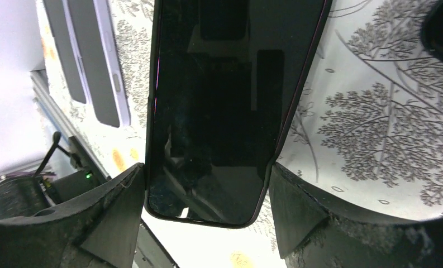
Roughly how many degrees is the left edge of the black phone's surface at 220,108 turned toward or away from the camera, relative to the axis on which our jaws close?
2 degrees away from the camera
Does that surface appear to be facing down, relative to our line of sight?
yes
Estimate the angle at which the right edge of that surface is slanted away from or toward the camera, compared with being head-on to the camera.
0 degrees
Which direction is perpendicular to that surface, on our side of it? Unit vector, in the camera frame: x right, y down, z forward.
(0.01, 0.34, -0.94)
